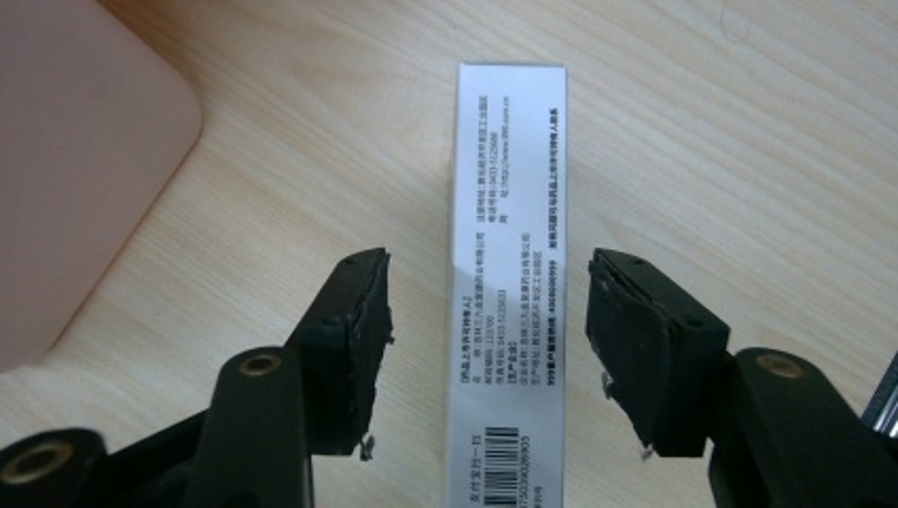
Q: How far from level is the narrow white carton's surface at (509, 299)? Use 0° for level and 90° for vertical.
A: 1 deg
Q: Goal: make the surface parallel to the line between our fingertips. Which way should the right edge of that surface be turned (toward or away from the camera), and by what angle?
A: 0 deg
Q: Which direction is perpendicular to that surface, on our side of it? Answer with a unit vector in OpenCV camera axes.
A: [0.01, -0.06, -1.00]
